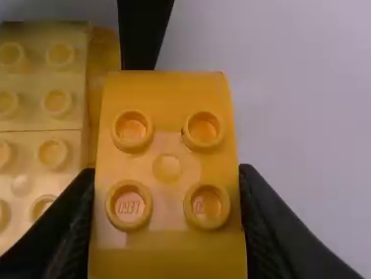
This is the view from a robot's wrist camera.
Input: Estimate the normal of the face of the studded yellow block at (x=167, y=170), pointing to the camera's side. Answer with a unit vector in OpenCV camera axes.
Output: [0.07, -0.34, -0.94]
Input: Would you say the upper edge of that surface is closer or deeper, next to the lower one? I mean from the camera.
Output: Deeper.
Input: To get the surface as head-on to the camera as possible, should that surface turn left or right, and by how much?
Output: Turn it left by 2°.
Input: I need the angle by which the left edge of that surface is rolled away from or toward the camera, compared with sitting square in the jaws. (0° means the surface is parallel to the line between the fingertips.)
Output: Toward by 2°.
